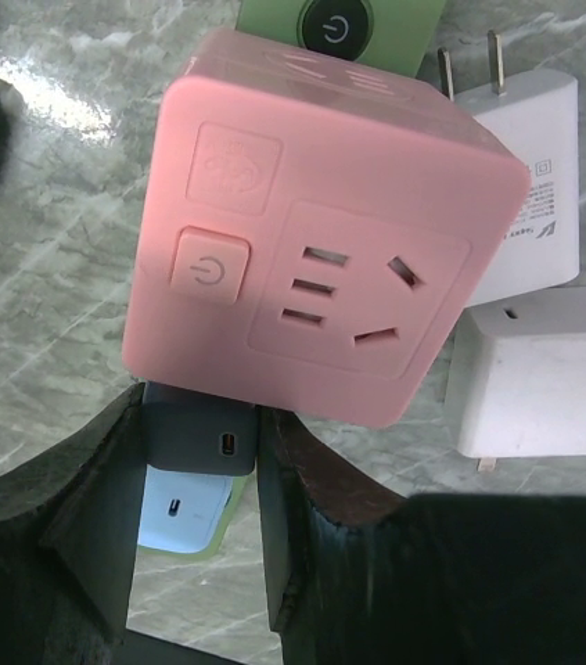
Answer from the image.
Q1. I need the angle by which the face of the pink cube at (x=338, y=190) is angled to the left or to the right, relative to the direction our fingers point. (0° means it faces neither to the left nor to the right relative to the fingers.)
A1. To the left by 4 deg

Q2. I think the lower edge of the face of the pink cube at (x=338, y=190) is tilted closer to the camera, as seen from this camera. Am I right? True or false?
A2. False

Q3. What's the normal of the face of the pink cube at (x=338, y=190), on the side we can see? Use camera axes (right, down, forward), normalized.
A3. [0.04, 0.56, -0.83]

